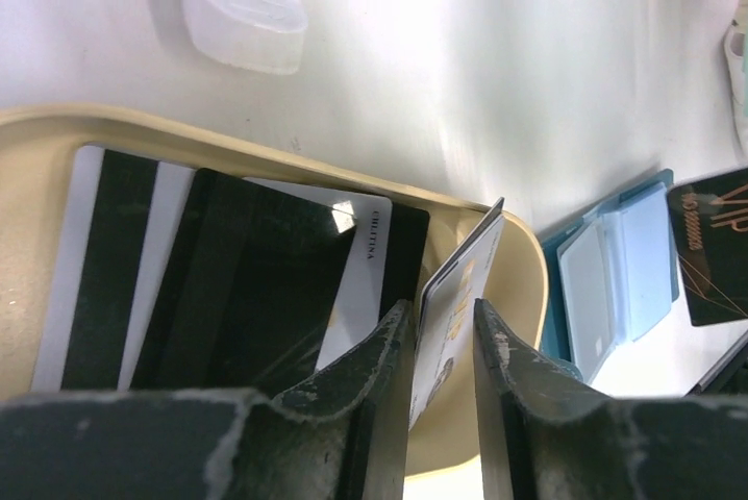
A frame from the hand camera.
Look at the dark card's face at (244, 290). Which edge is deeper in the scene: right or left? The right edge
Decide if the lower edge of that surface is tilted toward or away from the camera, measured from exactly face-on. Away from the camera
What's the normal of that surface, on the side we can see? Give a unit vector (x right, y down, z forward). (0.46, 0.13, -0.88)
